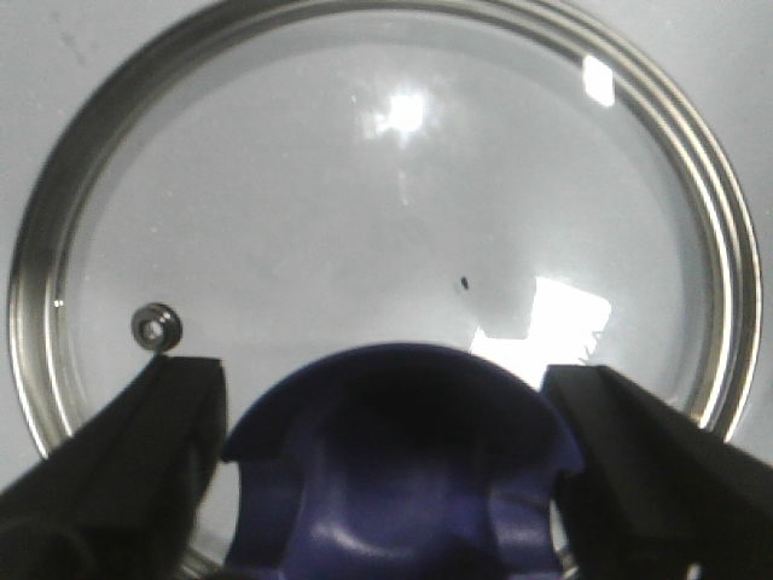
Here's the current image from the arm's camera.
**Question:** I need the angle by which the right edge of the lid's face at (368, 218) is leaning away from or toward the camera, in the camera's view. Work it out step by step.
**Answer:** Normal (right, down, forward): (0.04, 0.35, -0.94)
Result: 1° away from the camera.

